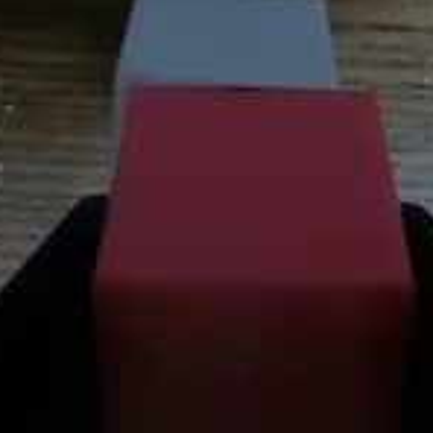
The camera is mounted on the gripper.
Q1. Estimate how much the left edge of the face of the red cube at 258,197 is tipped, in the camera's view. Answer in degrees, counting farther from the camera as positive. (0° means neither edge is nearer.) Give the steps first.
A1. Normal (right, down, forward): x=0.02, y=-0.72, z=-0.69
Result: -4

